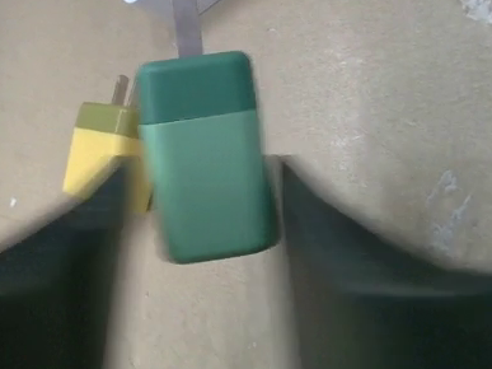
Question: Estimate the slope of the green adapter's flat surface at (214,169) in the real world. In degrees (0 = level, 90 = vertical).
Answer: 48°

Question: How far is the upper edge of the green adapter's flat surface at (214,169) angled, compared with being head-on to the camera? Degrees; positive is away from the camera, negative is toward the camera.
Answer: -5

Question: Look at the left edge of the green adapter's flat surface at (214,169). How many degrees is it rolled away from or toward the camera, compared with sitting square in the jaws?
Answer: Toward by 2°

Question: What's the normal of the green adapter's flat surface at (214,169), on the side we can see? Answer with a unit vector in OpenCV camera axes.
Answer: x=0.11, y=0.12, z=-0.99

